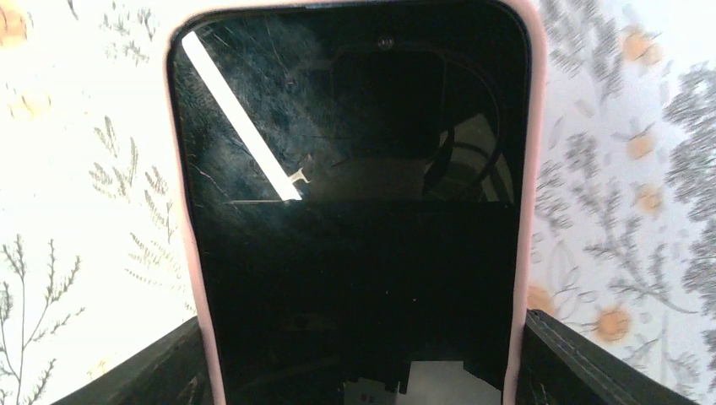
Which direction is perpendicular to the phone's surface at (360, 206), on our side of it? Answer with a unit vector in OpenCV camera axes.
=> (-0.01, 0.23, -0.97)
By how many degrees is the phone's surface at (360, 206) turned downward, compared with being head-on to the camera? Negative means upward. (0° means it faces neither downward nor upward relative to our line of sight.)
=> 14
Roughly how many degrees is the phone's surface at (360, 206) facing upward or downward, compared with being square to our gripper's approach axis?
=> 12° up
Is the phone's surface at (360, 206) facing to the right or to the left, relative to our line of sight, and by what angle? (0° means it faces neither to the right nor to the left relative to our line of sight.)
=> 0°
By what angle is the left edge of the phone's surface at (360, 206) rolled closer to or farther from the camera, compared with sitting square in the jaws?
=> 2° closer
